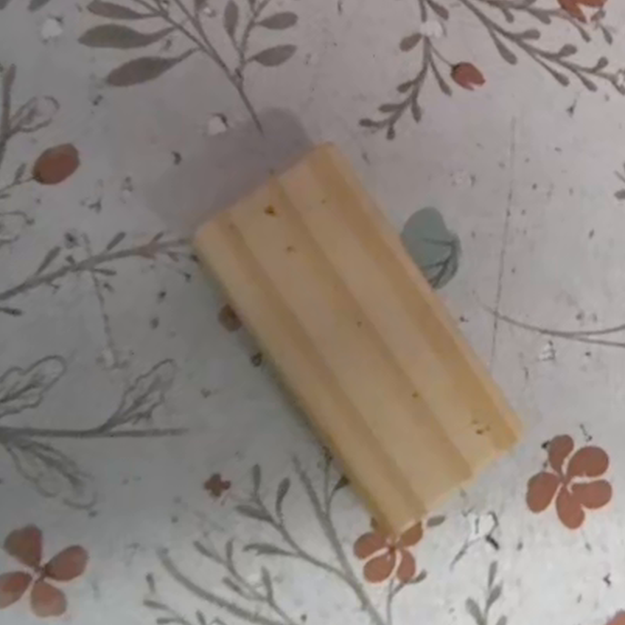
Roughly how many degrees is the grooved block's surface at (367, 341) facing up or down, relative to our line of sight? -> Up by 6°.
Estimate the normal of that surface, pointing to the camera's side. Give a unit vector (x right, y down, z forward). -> [0.07, -0.13, -0.99]
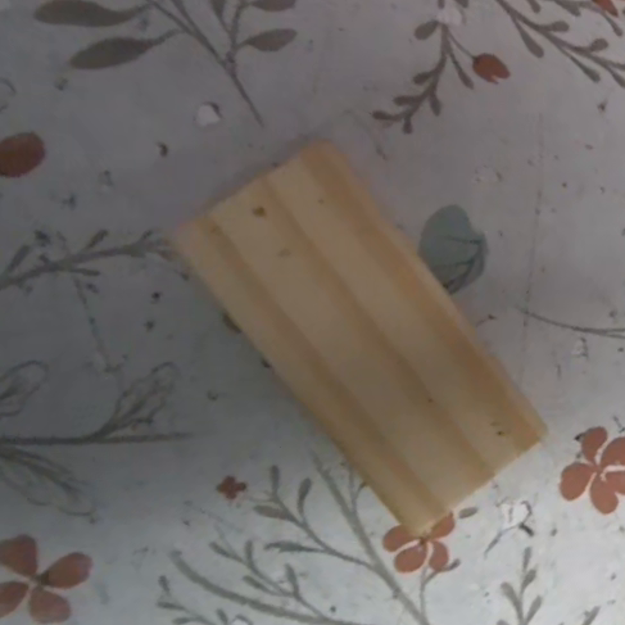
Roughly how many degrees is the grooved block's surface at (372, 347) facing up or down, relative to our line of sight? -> Up by 1°.
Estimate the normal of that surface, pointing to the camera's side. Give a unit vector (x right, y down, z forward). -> [-0.10, -0.06, -0.99]
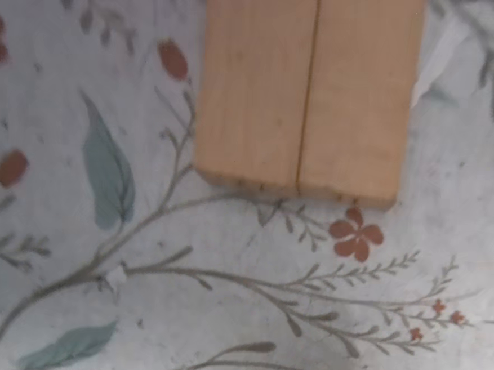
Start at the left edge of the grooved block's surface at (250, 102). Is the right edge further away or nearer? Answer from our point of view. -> Nearer.
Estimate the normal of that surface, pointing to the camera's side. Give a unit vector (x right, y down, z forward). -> [-0.17, -0.21, -0.96]
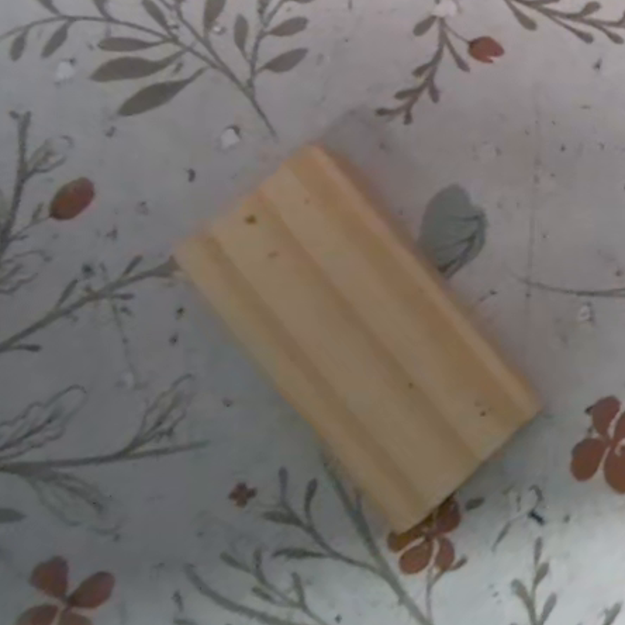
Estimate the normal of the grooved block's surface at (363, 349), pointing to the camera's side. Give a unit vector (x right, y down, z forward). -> [-0.33, -0.06, -0.94]
